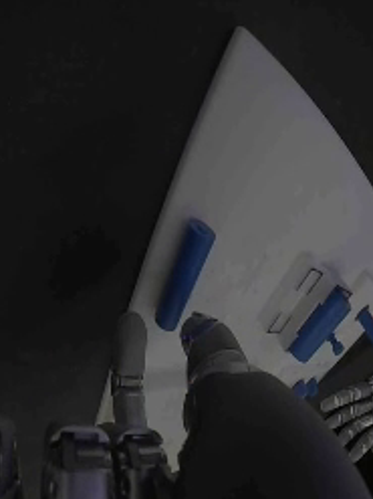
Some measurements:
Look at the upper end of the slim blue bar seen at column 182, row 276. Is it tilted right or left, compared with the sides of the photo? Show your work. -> Ends: upper column 204, row 222; lower column 162, row 329
Result: right
